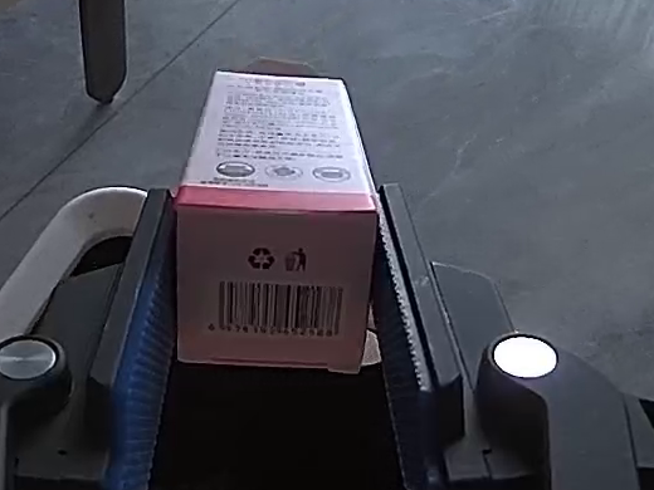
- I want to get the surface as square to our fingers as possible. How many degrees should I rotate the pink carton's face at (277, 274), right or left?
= turn it 1° left
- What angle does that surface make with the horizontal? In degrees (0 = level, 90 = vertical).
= 66°
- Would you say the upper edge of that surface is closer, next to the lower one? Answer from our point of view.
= yes
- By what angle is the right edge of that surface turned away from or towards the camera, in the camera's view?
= 1° away from the camera
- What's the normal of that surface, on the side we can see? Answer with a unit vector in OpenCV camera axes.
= x=0.07, y=0.51, z=-0.86
